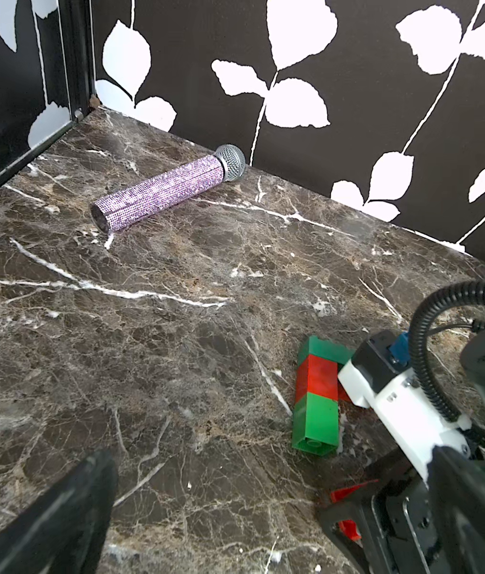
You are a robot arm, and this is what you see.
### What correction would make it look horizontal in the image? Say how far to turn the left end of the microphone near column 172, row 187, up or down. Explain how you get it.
Ends: left column 94, row 221; right column 244, row 155
Result: turn it 24 degrees up

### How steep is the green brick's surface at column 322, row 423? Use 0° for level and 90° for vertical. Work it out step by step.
Normal (right, down, forward): x=0.26, y=-0.61, z=-0.75
Up: x=0.26, y=-0.61, z=-0.75
Result: 0 degrees

